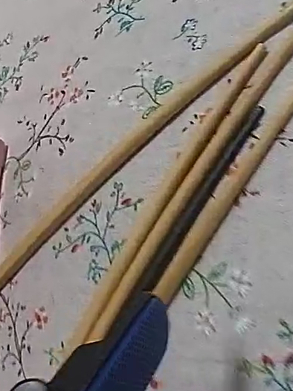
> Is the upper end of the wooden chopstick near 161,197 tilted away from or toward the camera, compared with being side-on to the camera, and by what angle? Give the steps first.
Ends: upper 266,47; lower 70,354
Axis, lower to upper (right, down, forward): (0.55, -0.83, -0.11)
Result: Toward by 6 deg
